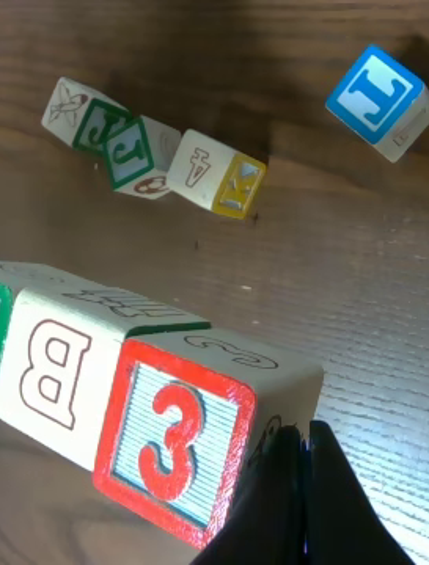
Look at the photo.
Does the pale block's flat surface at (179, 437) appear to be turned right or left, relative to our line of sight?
left
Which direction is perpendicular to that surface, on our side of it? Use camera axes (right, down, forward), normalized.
x=-0.52, y=-0.07, z=-0.85
